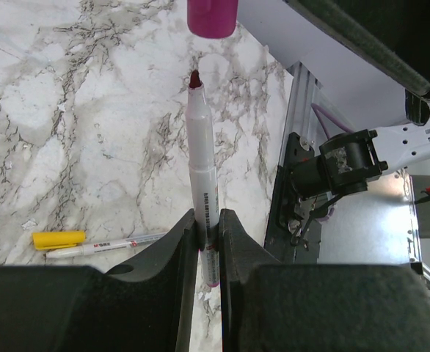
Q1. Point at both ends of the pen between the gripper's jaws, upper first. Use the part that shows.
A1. [195, 70] and [212, 287]

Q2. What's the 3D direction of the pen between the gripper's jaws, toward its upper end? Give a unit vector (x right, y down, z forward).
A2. [-0.03, -0.78, -0.63]

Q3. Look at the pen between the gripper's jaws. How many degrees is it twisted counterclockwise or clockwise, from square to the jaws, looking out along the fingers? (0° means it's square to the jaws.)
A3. CCW by 1°.

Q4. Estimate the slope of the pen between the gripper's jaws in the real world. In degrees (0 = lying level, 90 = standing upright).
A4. 43°.

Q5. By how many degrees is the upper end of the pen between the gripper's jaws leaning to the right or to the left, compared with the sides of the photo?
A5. Left by 4°.

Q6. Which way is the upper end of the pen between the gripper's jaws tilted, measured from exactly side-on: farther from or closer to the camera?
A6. Closer.

